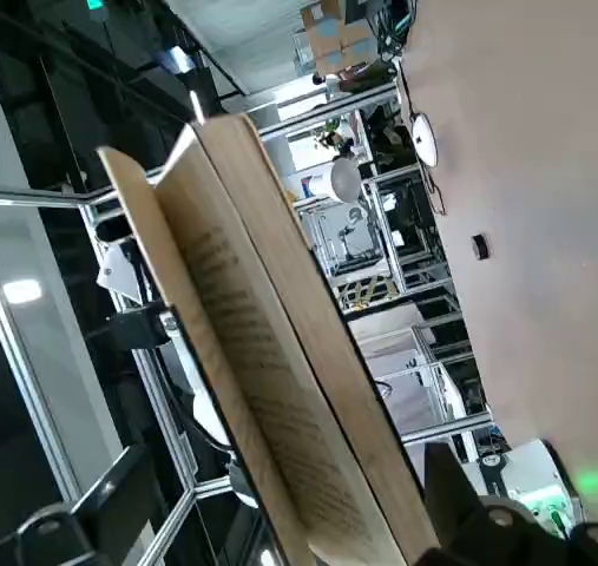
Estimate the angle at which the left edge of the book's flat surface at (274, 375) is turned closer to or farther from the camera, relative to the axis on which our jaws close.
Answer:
Farther by 46°
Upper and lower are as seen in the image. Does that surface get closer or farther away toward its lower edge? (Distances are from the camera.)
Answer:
Farther away
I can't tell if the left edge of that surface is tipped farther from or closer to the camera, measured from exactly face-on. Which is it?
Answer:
Farther
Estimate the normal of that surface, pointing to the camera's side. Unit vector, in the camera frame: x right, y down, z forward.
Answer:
[-0.74, 0.35, -0.57]
